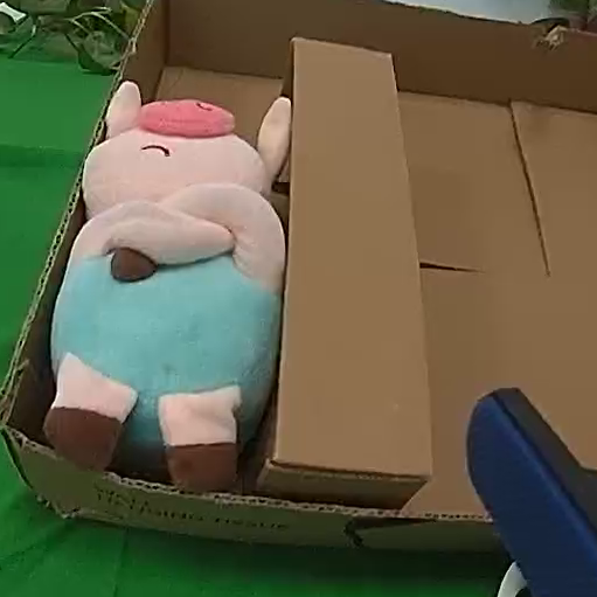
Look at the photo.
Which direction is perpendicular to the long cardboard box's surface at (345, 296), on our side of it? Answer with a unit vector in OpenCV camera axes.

x=0.23, y=-0.56, z=-0.80

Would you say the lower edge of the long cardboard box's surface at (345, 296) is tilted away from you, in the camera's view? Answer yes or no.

no

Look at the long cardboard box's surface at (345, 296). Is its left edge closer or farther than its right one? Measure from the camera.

closer

